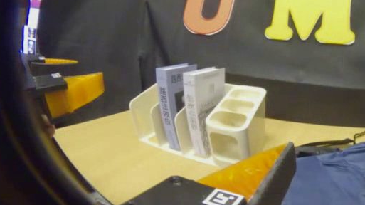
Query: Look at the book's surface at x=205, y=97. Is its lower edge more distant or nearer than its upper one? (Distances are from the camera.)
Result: More distant
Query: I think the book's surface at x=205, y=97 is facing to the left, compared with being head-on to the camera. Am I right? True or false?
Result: False
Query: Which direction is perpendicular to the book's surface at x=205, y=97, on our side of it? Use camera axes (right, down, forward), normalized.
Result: x=0.78, y=0.09, z=-0.61
